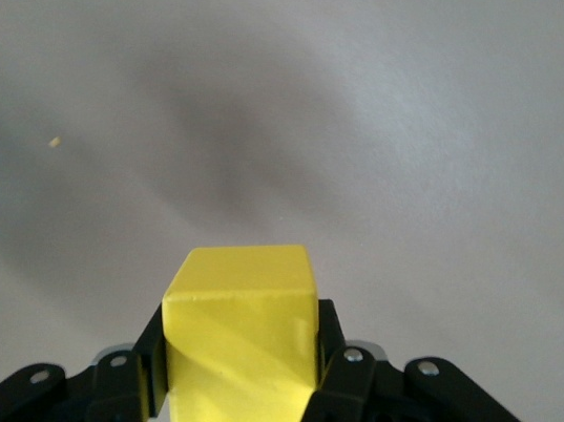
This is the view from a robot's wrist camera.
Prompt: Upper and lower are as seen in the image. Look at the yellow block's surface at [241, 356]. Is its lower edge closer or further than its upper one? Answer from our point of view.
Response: Further.

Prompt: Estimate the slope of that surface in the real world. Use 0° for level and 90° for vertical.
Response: 9°.

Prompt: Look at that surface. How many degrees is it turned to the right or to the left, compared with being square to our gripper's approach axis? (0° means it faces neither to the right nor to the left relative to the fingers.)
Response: 0°.

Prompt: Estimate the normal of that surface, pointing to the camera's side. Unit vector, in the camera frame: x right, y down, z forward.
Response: x=0.03, y=0.19, z=-0.98

